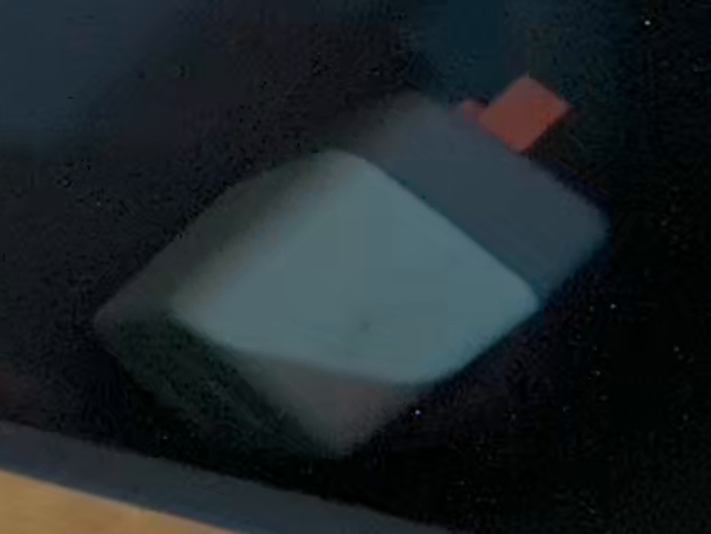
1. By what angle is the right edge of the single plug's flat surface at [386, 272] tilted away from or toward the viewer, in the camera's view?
21° away.
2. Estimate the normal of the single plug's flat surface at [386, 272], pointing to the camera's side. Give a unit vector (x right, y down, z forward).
(0.34, -0.12, -0.93)
